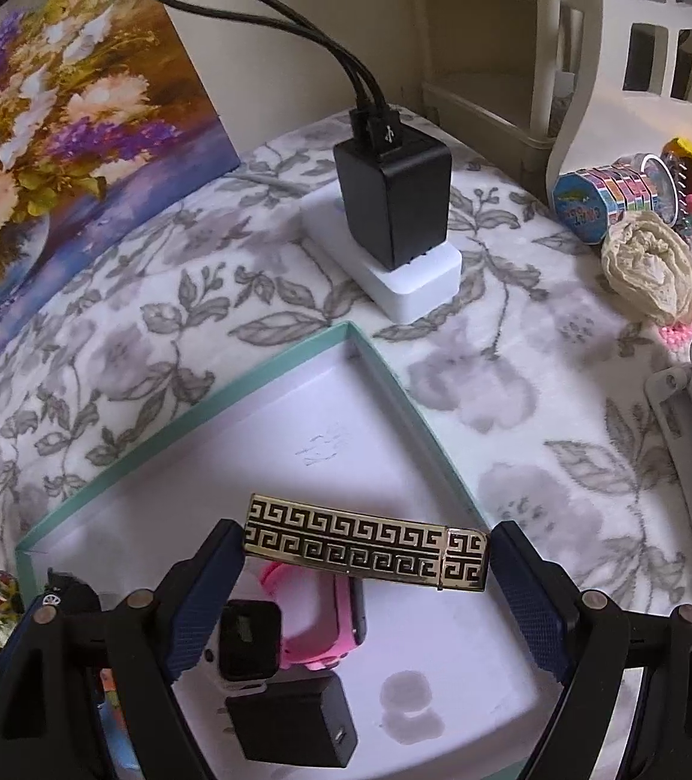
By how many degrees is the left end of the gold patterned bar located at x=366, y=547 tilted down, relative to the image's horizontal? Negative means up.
-10
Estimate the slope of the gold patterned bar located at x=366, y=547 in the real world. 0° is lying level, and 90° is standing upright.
8 degrees
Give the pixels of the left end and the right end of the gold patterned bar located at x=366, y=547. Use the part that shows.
x=245, y=521 and x=488, y=564
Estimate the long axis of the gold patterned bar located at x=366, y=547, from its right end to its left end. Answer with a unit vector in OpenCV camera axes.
[-0.98, -0.16, 0.13]
